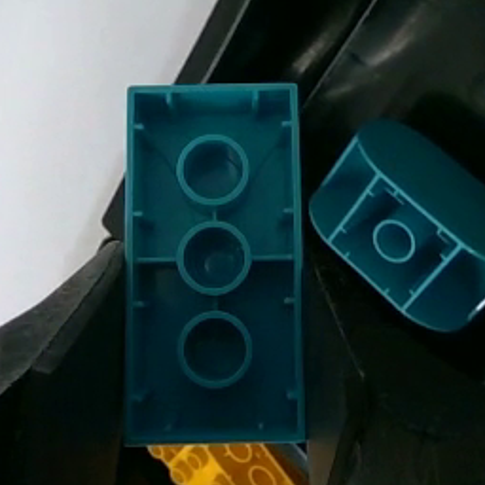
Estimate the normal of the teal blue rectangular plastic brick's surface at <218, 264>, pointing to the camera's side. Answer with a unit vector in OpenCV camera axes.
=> x=0.00, y=-0.17, z=-0.99
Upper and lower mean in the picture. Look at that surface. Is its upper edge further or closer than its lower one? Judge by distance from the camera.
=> Further.
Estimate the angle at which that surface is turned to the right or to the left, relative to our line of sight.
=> 2 degrees left.
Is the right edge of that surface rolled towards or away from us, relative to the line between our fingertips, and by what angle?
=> 0 degrees.
